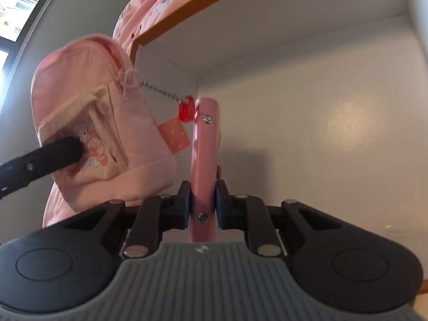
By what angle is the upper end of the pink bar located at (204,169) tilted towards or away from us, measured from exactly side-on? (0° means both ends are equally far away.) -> 1° away from us.
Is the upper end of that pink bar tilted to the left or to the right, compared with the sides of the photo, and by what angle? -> 2° to the right.
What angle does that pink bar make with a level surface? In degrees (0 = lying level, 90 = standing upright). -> 2°.
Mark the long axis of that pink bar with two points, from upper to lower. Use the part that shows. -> (207,97) and (202,241)
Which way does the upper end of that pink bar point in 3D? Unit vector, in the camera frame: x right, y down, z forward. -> [0.03, -1.00, 0.06]
